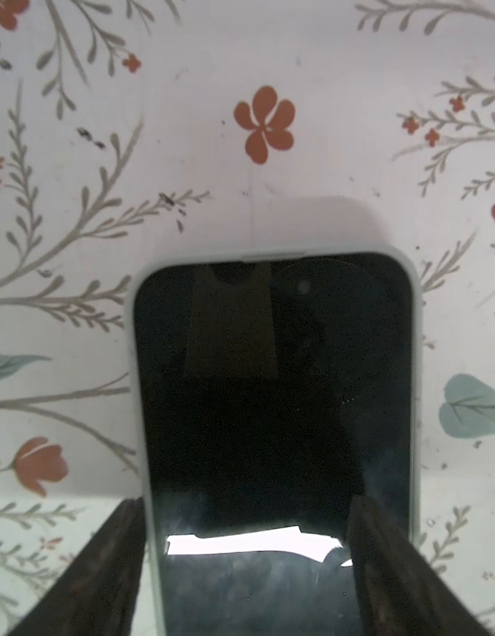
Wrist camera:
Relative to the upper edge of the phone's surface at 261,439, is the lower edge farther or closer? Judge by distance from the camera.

Farther.

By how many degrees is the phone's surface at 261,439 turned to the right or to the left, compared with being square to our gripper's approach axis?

2 degrees to the right.

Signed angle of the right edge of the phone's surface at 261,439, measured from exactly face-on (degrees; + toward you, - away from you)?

-5

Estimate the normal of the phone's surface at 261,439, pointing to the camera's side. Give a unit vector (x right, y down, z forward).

[0.04, 0.17, -0.98]

